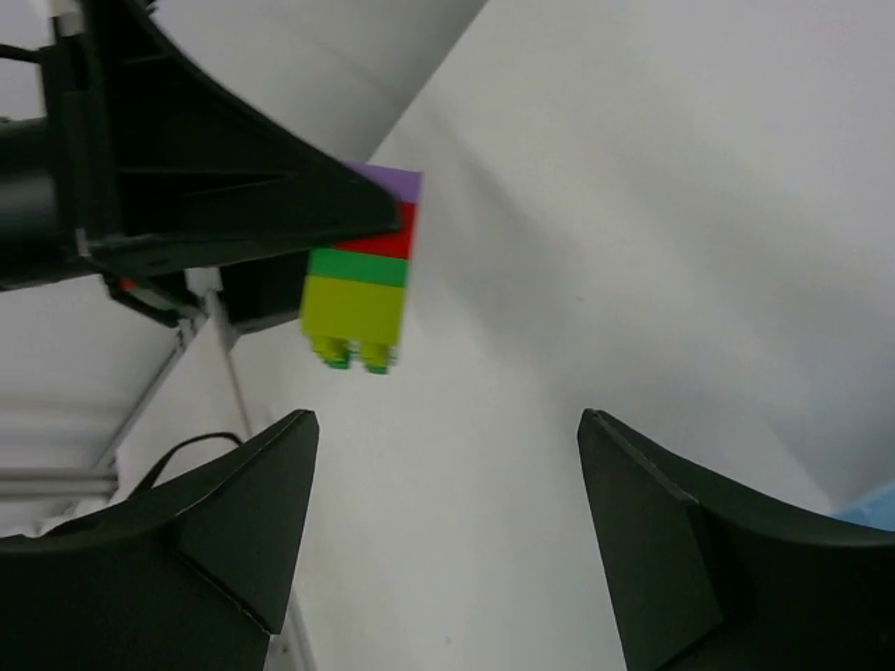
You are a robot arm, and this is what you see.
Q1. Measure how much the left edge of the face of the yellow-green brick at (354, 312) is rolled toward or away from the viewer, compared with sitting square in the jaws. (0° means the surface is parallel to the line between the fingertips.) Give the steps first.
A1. Normal (right, down, forward): x=0.08, y=-0.10, z=-0.99
Line between the fingertips: x=1.00, y=-0.01, z=-0.01
Result: toward the viewer by 5 degrees

